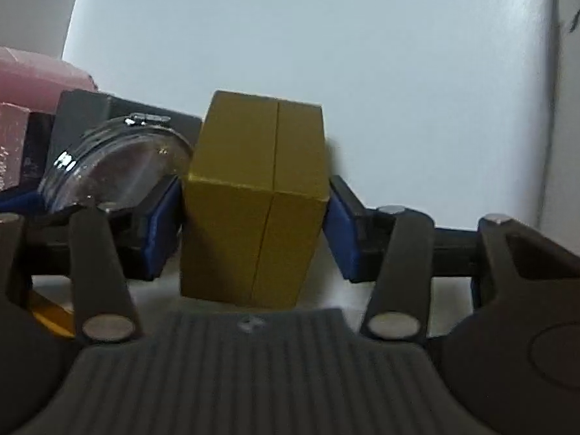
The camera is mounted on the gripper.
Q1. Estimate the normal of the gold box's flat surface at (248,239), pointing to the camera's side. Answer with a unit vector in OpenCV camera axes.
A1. x=-0.02, y=0.63, z=-0.77

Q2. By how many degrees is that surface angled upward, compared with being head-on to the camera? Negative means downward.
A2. -42

